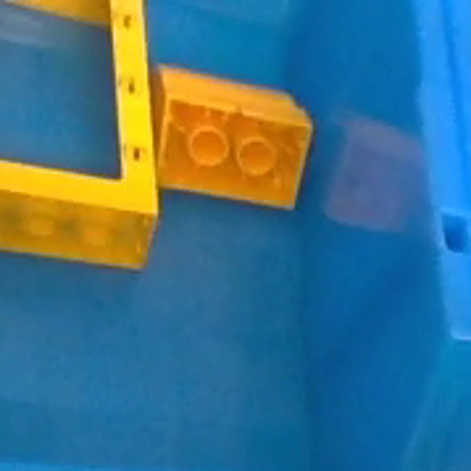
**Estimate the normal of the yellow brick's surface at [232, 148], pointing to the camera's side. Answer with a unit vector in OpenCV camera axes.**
[0.15, 0.46, -0.88]

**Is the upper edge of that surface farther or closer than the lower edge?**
Closer.

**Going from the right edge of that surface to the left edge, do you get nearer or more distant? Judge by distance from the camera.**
Nearer.

